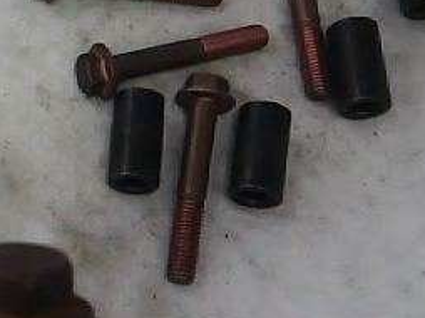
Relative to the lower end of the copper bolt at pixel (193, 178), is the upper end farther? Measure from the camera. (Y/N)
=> Y
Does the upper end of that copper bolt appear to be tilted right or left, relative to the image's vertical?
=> Right.
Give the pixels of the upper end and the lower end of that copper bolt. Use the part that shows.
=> (208, 72) and (179, 284)
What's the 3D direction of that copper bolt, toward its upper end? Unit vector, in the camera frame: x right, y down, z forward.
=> x=0.12, y=-0.92, z=0.36
